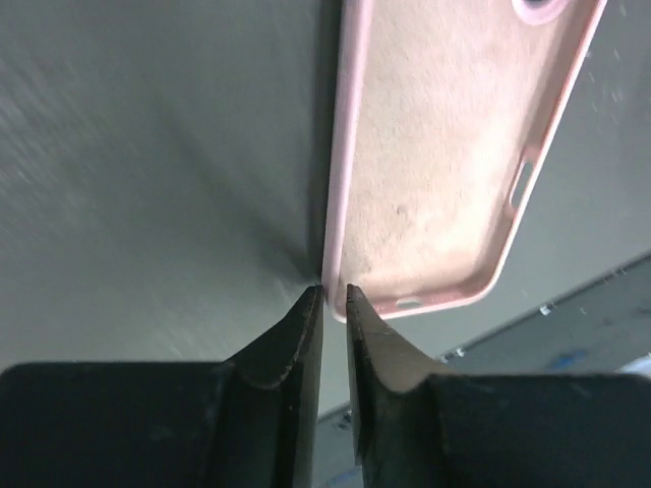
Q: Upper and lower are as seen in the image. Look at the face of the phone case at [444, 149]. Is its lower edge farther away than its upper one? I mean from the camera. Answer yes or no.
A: Yes.
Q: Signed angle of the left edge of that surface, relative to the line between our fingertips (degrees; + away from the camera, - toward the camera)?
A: -19
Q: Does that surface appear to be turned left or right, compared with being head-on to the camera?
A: Right.
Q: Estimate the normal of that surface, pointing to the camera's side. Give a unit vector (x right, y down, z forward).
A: [0.31, 0.56, -0.77]
